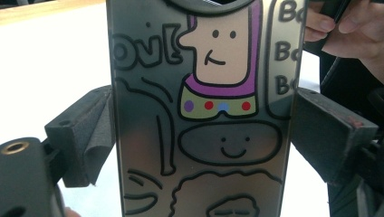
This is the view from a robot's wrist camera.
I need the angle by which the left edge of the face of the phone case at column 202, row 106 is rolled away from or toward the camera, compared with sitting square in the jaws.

3 degrees toward

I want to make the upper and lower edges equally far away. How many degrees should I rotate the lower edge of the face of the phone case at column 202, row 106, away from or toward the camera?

Turn it 11 degrees toward the camera

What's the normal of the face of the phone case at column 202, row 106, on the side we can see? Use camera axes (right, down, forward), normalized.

(0.05, 0.20, -0.98)

